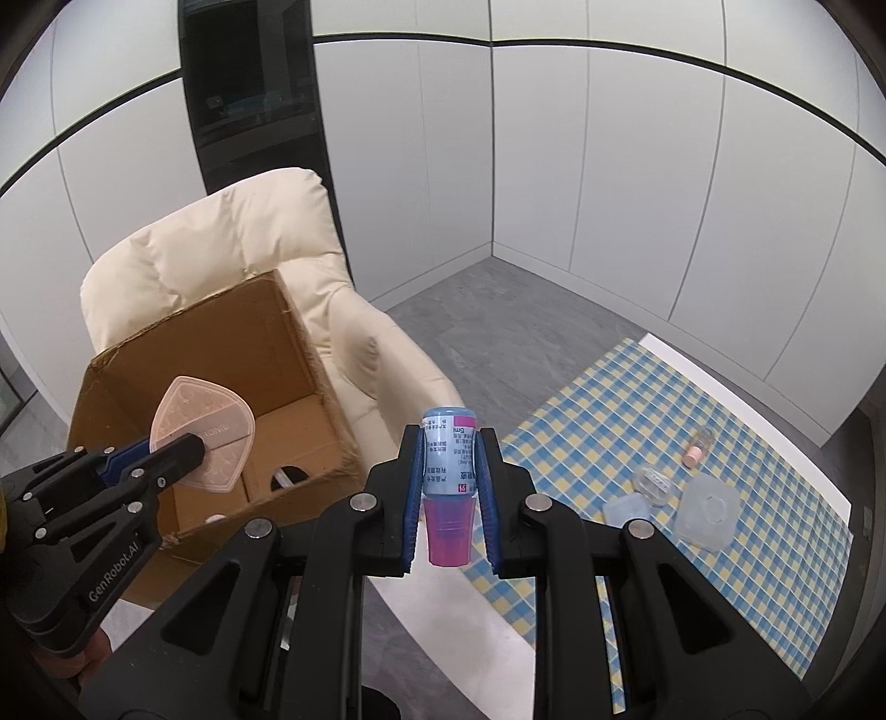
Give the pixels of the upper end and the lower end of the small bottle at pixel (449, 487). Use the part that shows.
(449, 407) and (449, 566)
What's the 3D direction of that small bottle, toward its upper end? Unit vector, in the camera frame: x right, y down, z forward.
(0.00, -0.99, 0.16)
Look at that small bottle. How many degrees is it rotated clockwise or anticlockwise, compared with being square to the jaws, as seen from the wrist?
0°
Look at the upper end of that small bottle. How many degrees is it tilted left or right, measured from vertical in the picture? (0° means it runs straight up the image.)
0°
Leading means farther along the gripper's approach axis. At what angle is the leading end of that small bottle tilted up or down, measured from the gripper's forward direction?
up by 64°
